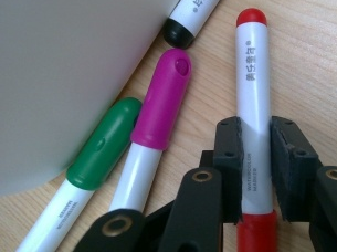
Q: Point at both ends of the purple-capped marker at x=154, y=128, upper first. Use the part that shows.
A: x=180, y=49 and x=125, y=213
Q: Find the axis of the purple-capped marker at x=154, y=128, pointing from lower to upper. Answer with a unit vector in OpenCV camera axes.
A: [0.31, -0.95, -0.08]
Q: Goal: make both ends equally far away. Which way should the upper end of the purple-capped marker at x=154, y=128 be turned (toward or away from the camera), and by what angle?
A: turn it 7° away from the camera
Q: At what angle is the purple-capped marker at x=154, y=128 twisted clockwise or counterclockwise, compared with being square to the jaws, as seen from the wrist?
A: 19° clockwise
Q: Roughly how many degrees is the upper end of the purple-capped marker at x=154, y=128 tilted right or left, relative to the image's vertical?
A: 19° right
